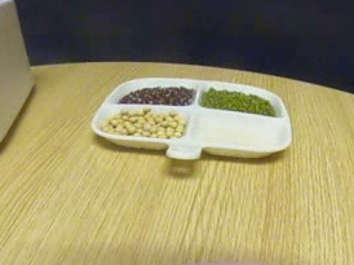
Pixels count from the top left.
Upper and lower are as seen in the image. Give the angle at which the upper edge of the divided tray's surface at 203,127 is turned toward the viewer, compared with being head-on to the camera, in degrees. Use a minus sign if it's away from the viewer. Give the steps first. Normal (right, down, forward): [0.03, -0.88, -0.48]
Result: -62
